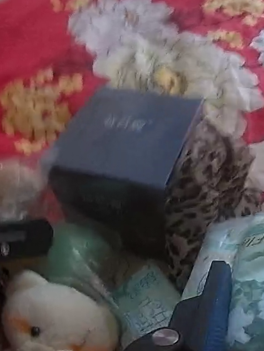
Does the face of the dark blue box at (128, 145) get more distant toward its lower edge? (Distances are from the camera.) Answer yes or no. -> No
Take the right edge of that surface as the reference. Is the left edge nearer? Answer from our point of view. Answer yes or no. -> No
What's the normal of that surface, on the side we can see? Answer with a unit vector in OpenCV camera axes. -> x=-0.18, y=-0.65, z=-0.73
